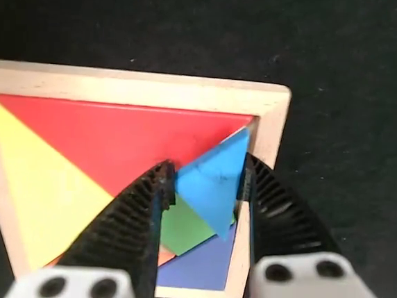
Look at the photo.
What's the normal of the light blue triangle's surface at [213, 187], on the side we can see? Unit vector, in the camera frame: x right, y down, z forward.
x=0.01, y=0.43, z=-0.90

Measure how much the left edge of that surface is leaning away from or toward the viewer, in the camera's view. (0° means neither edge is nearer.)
3 degrees toward

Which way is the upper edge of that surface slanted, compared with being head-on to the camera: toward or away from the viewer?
toward

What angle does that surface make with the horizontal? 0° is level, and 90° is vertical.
7 degrees

